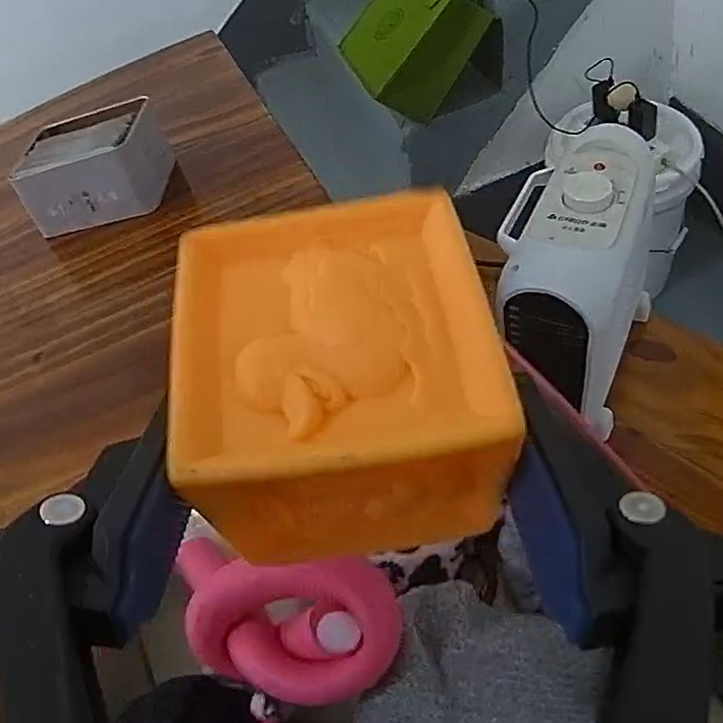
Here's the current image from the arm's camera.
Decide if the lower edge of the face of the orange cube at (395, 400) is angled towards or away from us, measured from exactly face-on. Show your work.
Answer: Normal (right, down, forward): (-0.10, -0.52, -0.85)
Result: Towards us.
